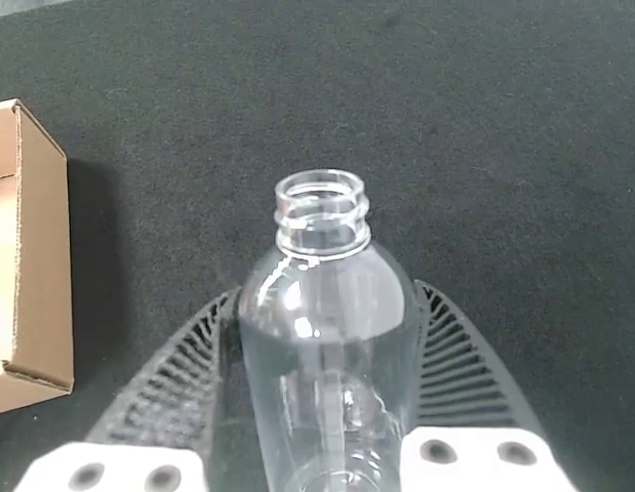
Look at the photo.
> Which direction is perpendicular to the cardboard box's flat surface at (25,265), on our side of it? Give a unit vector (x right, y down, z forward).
x=0.96, y=-0.27, z=0.09
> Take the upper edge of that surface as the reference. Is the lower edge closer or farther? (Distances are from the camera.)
closer
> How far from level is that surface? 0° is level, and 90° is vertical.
86 degrees
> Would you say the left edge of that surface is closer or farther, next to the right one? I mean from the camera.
closer
